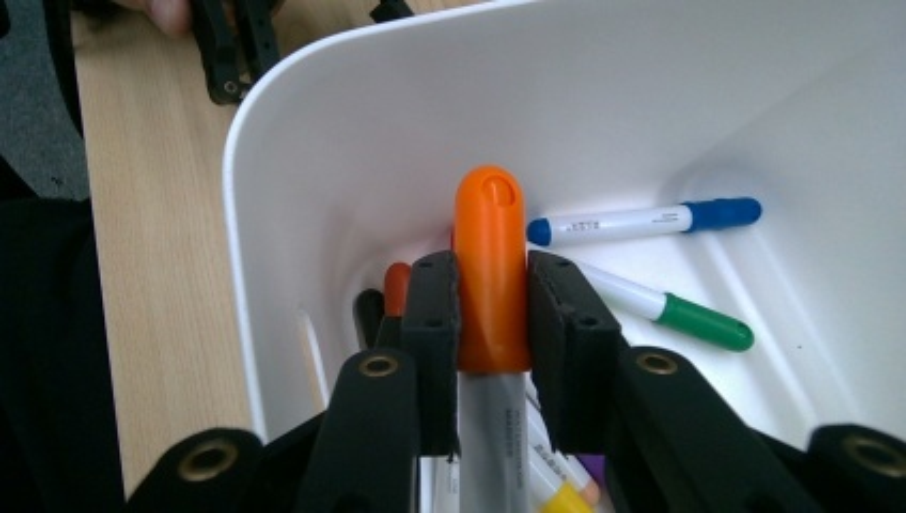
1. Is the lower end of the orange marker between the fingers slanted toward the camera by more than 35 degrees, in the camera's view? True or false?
false
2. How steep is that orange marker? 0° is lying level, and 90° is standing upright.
2 degrees
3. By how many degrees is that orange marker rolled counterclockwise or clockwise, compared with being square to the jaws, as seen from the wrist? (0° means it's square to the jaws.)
0 degrees
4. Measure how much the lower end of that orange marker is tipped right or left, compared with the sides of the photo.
right by 1 degree
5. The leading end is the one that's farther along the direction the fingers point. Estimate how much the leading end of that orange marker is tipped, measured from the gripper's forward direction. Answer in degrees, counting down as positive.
-54
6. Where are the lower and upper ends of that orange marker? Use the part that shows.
x=493, y=372 and x=489, y=167
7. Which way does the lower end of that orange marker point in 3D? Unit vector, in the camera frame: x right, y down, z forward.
[-0.01, 0.95, -0.31]
